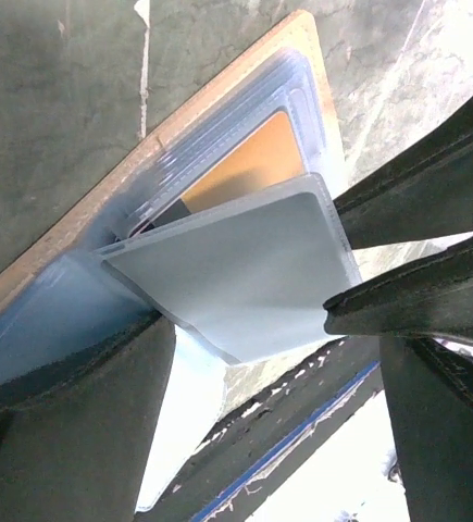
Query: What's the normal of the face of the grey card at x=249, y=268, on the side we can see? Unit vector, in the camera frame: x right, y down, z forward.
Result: [-0.08, 0.79, -0.61]
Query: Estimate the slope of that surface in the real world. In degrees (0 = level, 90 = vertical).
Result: 50 deg
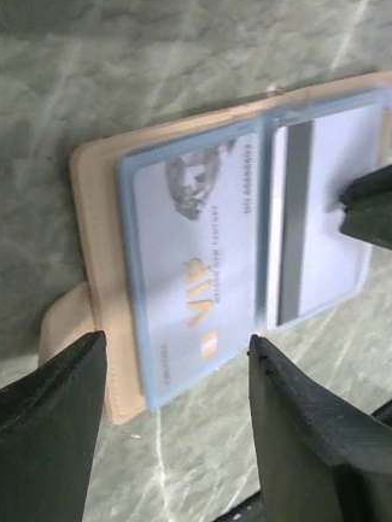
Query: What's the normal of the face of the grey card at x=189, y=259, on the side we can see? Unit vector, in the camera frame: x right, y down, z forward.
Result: [0.62, 0.33, -0.71]
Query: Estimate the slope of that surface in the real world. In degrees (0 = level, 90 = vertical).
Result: 4 deg
